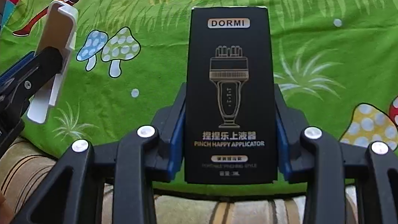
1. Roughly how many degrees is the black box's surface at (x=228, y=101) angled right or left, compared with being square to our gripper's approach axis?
Left by 4 deg.
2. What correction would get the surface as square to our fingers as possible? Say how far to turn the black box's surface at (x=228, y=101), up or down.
Turn it down by 44 deg.
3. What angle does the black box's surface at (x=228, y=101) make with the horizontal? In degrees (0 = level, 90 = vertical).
8 deg.
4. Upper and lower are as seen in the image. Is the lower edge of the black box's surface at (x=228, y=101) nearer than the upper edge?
Yes.
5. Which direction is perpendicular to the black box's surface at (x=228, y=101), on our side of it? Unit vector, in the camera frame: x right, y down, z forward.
[-0.17, -0.14, -0.97]
